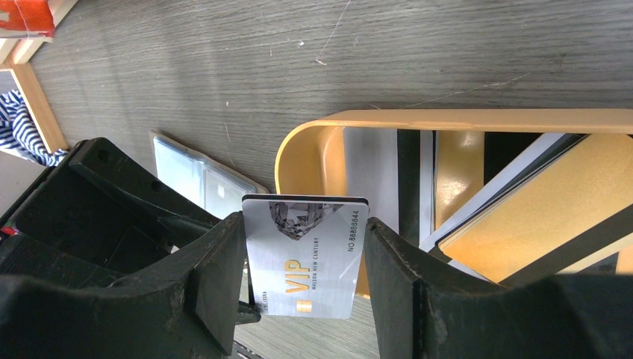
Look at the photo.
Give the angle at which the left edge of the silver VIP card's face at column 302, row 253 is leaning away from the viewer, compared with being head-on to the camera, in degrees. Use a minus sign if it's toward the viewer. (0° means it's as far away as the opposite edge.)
5
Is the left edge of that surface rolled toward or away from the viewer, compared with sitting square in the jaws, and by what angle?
2° away
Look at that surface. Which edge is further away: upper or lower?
lower
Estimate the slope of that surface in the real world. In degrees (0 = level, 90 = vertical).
33°
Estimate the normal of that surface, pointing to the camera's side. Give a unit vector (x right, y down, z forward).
[-0.03, 0.54, -0.84]
